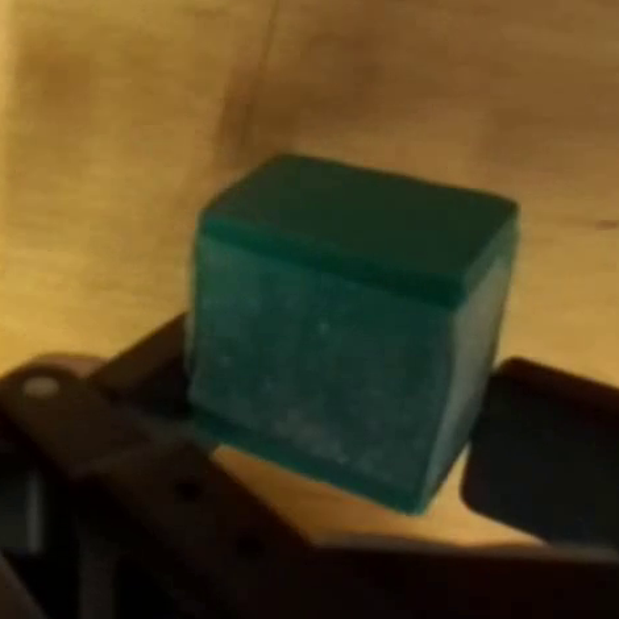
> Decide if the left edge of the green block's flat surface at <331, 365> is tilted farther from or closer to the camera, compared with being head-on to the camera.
farther from the camera
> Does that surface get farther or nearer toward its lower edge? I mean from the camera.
farther
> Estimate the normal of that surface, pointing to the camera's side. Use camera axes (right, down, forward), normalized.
[-0.29, 0.44, -0.85]
